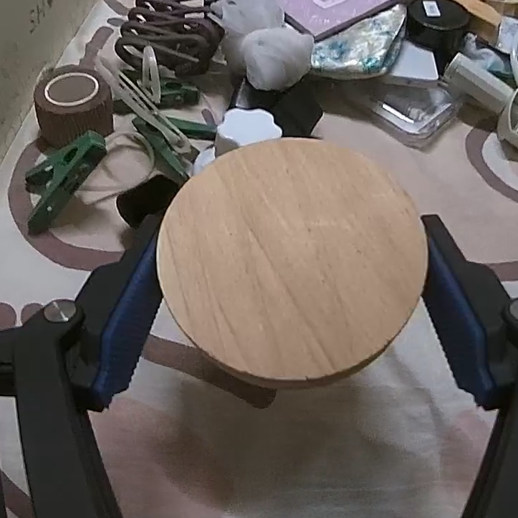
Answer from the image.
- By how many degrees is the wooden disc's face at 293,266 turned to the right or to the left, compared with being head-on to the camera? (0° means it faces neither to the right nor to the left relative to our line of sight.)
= 0°
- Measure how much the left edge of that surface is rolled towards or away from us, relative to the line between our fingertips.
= 1° away
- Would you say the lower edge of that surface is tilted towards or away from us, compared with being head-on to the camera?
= Towards
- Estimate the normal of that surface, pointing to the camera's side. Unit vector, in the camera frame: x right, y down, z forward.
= x=-0.07, y=-0.43, z=-0.90
